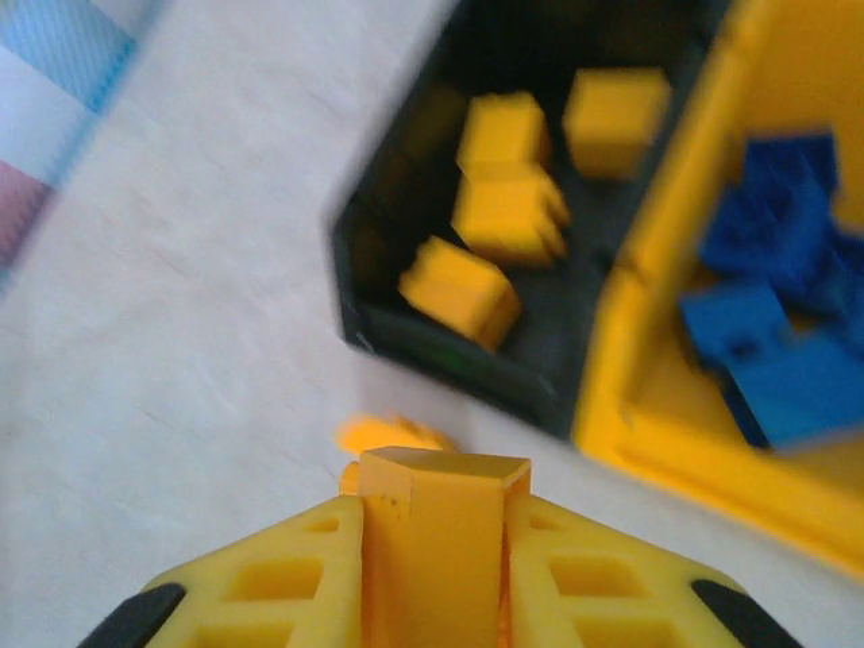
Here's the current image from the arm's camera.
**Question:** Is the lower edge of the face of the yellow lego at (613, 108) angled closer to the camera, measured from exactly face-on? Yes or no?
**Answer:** yes

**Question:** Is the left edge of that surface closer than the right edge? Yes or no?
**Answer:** no

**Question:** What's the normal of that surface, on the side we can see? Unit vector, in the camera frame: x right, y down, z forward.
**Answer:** [-0.40, -0.30, -0.87]

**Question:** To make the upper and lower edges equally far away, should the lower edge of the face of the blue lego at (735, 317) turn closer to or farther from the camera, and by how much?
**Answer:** turn it farther from the camera by 16 degrees

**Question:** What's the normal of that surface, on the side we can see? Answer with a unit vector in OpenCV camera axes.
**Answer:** [-0.39, -0.27, -0.88]

